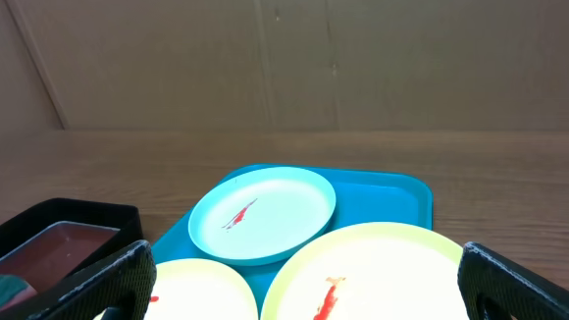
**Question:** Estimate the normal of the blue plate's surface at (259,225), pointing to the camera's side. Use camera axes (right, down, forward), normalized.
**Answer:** x=-0.15, y=-0.88, z=-0.45

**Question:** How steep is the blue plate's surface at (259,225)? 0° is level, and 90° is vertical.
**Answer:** 1 degree

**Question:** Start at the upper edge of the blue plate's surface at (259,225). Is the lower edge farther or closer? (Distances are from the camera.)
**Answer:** Closer

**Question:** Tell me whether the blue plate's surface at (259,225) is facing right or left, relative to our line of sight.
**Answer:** Left

